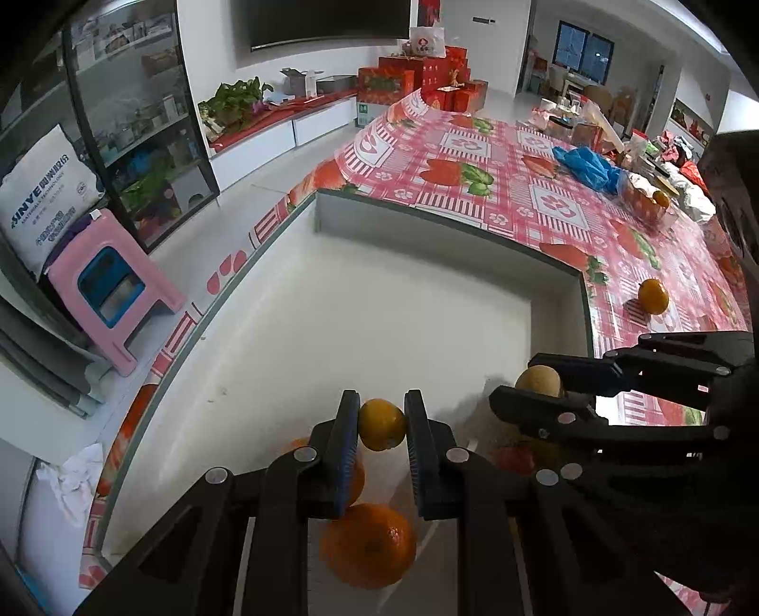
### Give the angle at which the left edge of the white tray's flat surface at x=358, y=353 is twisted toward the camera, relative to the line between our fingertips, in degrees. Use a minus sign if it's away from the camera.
2

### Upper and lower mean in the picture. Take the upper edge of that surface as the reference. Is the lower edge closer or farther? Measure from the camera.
closer

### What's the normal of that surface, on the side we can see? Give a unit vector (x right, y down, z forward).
[0.04, -0.59, -0.81]

